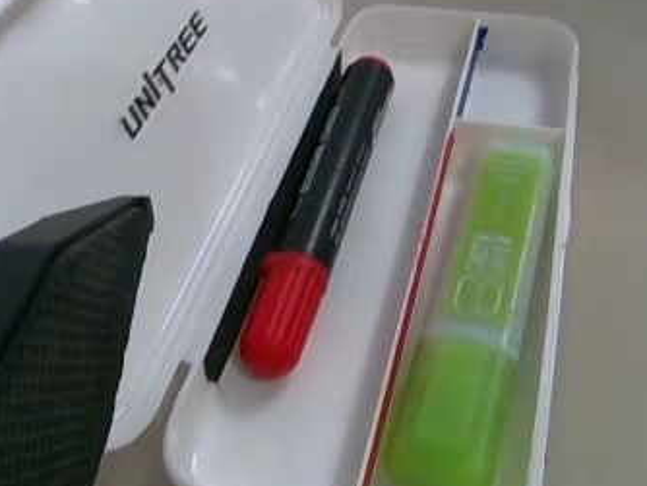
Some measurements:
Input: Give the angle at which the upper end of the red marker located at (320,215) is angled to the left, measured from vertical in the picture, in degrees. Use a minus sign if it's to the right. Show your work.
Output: Ends: upper (377,57); lower (261,376)
Result: -20
